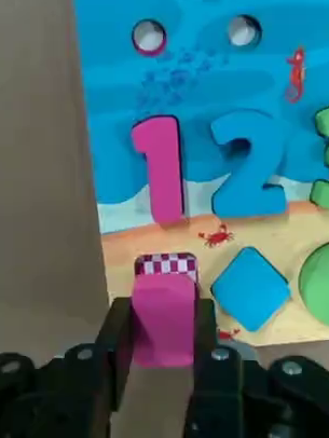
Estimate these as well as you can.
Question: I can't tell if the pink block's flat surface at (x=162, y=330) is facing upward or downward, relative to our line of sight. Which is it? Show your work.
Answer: Normal (right, down, forward): [0.01, 0.29, -0.96]
Result: downward

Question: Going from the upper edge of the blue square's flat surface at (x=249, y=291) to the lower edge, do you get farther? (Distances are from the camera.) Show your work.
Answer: Normal (right, down, forward): [-0.02, 0.24, -0.97]
Result: yes

